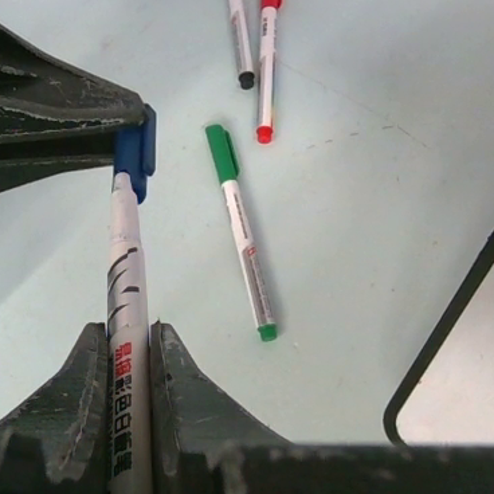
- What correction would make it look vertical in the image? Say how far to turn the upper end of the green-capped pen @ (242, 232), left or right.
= turn it 14 degrees right
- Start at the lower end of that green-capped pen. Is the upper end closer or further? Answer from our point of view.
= further
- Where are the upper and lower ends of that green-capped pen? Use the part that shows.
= (215, 123) and (268, 340)
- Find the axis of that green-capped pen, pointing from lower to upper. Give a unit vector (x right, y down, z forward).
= x=-0.22, y=-0.90, z=0.37
